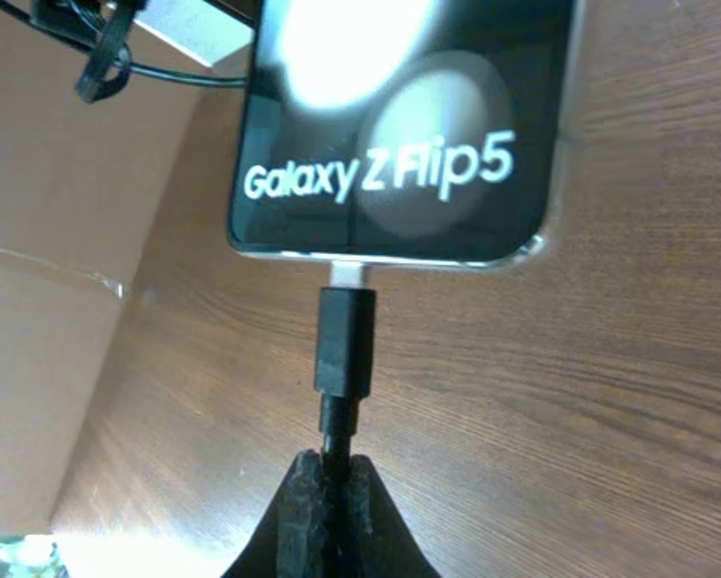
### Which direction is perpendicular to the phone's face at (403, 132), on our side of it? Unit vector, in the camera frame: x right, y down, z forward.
x=-0.59, y=-0.08, z=-0.80

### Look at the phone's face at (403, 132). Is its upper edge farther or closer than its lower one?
Farther

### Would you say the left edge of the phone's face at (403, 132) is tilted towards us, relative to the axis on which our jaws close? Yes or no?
No

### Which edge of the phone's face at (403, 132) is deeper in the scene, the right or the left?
The left edge

